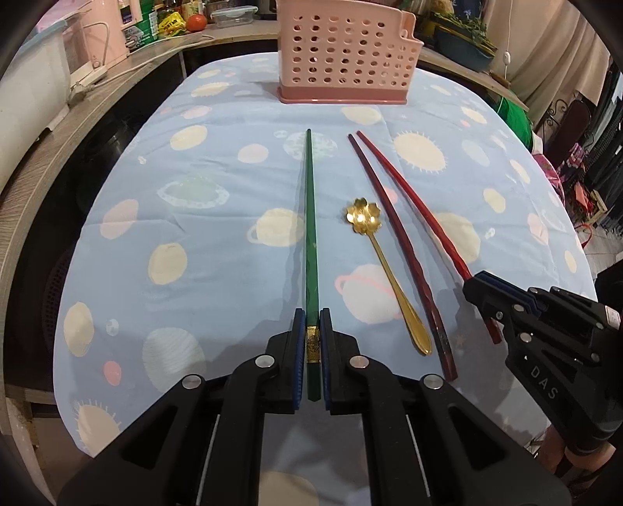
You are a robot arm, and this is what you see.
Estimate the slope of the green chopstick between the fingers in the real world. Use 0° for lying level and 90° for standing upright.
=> 9 degrees.
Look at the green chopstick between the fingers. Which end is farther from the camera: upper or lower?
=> The upper end.
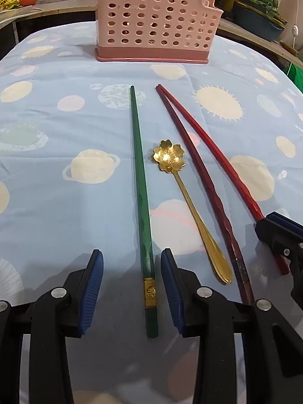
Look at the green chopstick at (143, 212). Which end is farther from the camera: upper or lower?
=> The upper end.
